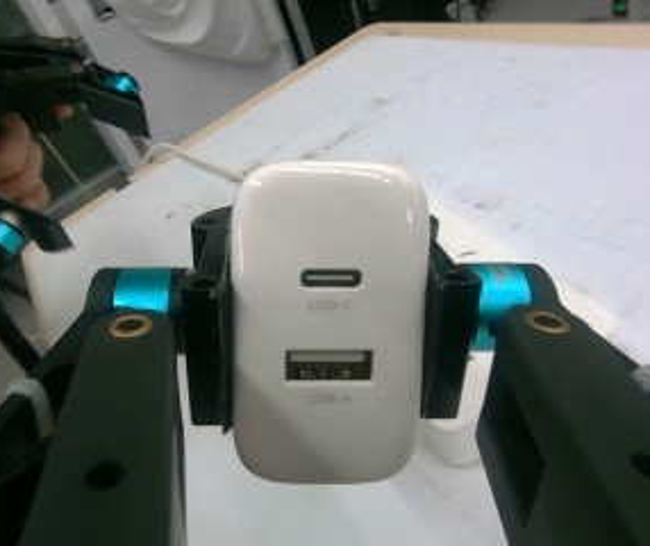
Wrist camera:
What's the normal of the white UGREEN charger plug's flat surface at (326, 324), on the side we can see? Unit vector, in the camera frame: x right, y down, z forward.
(0.05, 0.14, -0.99)
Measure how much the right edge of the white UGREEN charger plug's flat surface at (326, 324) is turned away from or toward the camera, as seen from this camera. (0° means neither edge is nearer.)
3° away from the camera
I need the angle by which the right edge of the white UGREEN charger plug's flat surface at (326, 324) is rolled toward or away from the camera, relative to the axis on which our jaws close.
4° toward the camera
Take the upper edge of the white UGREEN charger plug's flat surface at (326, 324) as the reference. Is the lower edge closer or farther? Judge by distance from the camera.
Farther
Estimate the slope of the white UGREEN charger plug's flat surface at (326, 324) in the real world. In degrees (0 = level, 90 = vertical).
60°
